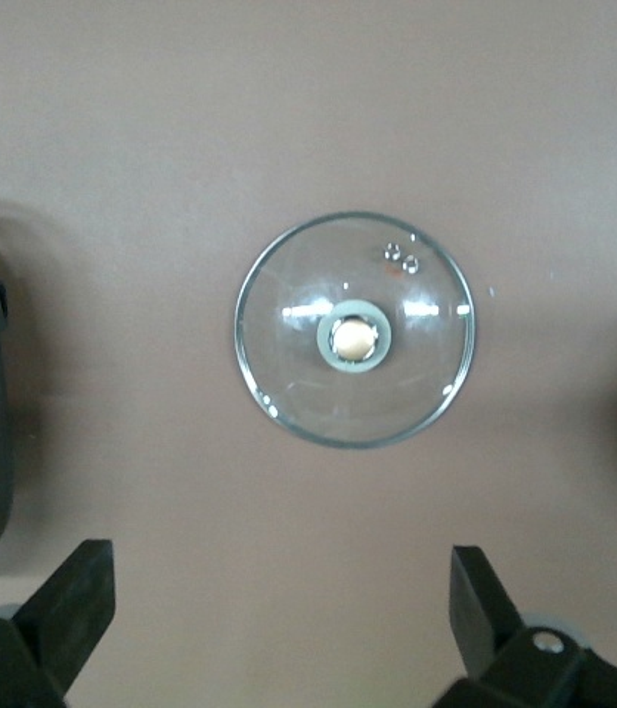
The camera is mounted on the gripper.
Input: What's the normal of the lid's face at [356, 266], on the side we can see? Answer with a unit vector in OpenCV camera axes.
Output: x=-0.06, y=0.15, z=-0.99
